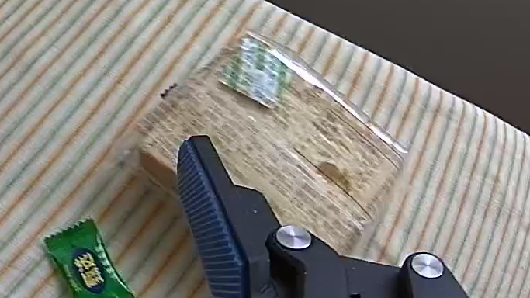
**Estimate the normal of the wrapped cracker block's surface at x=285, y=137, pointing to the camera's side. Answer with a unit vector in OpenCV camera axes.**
[0.10, -0.35, -0.93]

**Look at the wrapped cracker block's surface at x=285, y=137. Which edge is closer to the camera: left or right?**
left

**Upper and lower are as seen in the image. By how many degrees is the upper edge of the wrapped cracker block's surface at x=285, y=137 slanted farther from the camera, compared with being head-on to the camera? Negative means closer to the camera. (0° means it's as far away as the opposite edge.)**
22

